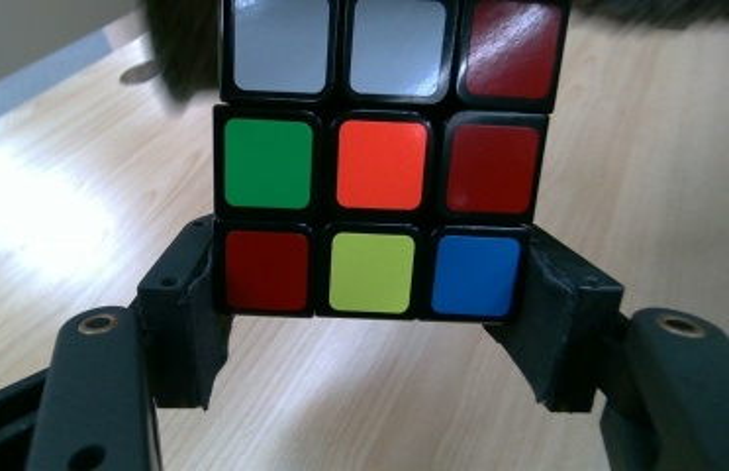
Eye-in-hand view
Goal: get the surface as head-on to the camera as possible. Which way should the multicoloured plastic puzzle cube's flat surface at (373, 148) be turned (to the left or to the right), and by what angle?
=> Turn it 6 deg left.
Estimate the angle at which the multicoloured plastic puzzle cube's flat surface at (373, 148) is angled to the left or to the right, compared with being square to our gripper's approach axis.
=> 2 deg left.
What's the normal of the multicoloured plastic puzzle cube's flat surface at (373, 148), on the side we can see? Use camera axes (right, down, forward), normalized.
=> (0.09, 0.24, -0.97)
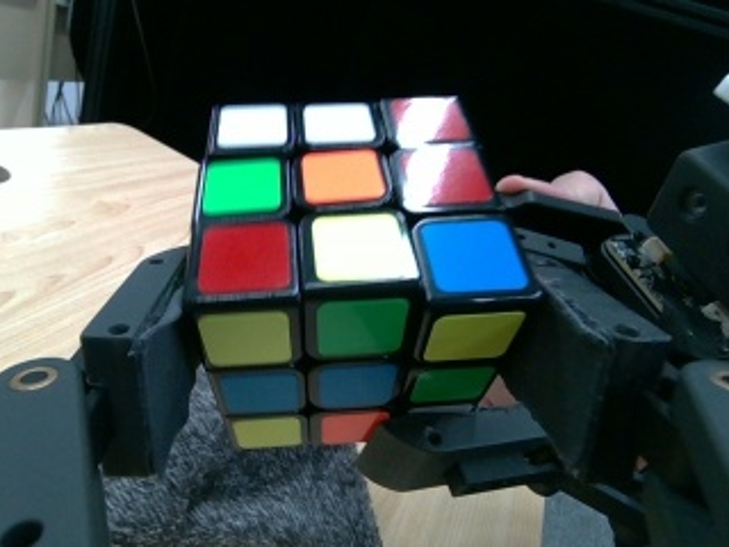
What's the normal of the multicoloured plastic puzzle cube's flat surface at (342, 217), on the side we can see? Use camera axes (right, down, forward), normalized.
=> (0.07, -0.62, -0.78)
